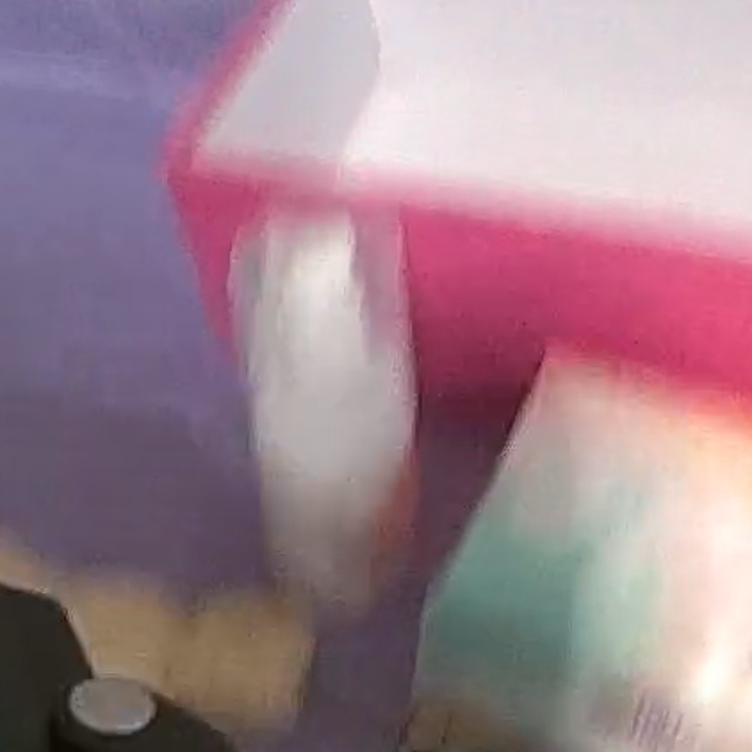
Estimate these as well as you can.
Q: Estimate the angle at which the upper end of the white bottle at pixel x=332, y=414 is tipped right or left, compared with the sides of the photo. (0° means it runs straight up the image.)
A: left by 5°
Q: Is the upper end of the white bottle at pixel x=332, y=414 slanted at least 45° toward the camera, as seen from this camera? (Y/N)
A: N
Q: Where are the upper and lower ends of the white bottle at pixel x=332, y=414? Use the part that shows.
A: x=309, y=215 and x=341, y=613
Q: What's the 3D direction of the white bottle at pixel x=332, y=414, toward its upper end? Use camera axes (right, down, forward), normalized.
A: x=-0.08, y=-0.84, z=-0.54
